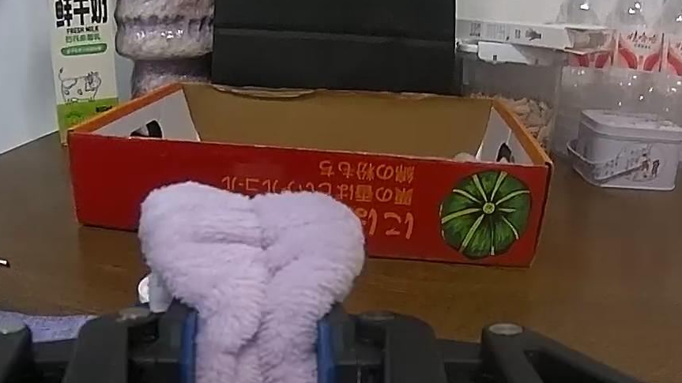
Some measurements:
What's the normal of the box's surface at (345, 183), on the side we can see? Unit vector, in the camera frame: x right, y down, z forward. (-0.11, 0.38, -0.92)
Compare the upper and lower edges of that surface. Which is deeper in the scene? Lower
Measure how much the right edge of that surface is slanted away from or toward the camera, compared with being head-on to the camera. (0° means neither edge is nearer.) 6° toward
